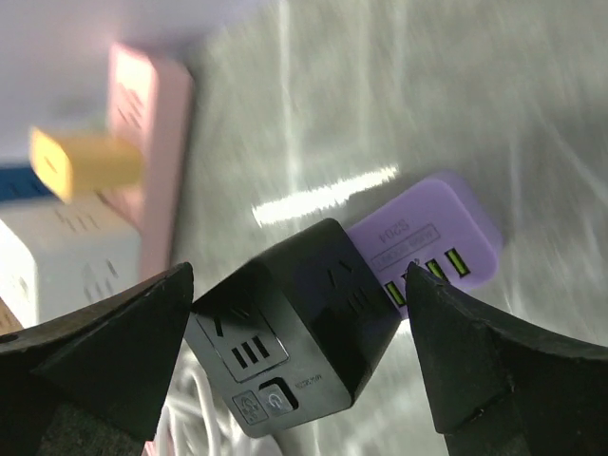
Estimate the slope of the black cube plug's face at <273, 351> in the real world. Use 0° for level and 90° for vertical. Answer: 4 degrees
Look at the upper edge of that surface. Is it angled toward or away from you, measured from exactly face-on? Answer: toward
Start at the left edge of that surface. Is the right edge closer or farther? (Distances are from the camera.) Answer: closer
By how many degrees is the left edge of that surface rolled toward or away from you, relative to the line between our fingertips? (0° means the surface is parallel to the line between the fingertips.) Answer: 24 degrees away
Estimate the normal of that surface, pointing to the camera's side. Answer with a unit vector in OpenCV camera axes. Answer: [-0.43, 0.21, -0.88]
